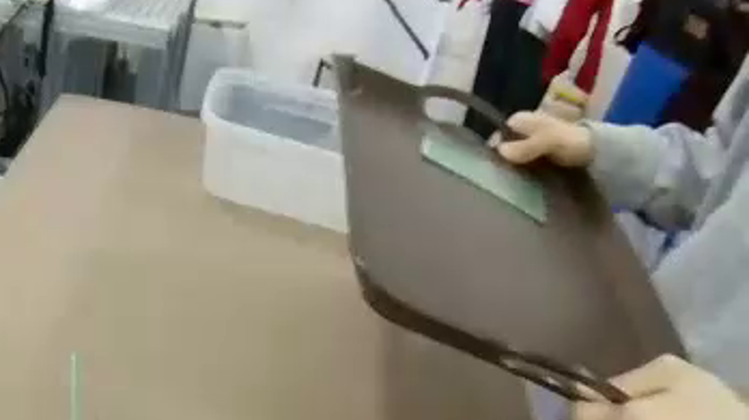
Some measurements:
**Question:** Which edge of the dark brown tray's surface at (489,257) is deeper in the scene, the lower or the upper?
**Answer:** upper

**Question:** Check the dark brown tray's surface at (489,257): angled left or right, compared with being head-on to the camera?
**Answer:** right

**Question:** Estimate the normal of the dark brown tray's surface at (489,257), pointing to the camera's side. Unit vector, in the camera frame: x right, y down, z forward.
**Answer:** x=0.43, y=-0.79, z=-0.44

